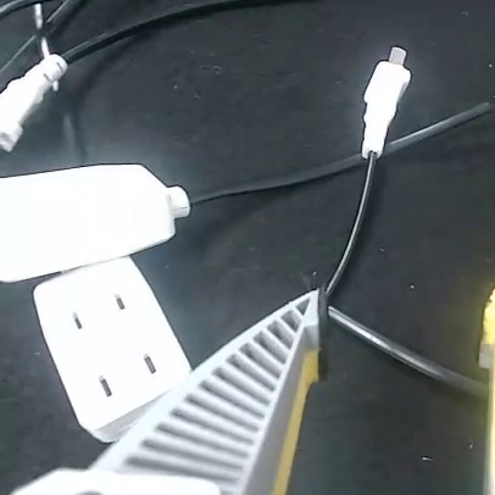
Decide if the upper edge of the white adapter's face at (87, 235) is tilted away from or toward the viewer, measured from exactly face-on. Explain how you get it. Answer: Normal (right, down, forward): (0.40, 0.41, -0.82)
Result: toward the viewer
